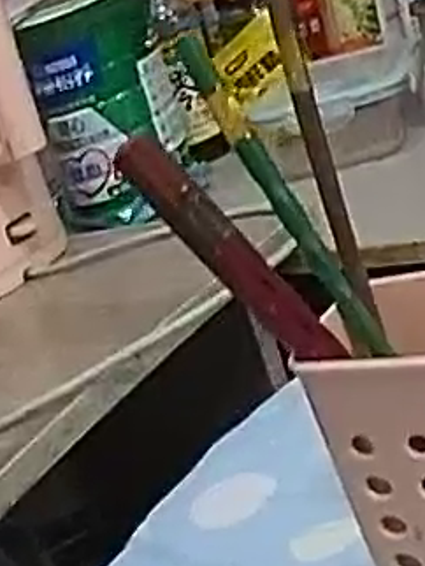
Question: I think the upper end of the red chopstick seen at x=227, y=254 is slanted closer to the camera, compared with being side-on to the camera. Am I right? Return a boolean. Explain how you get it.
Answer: Ends: upper x=126, y=140; lower x=333, y=366
Axis, lower to upper (right, down, forward): x=-0.68, y=-0.68, z=-0.28
Result: True

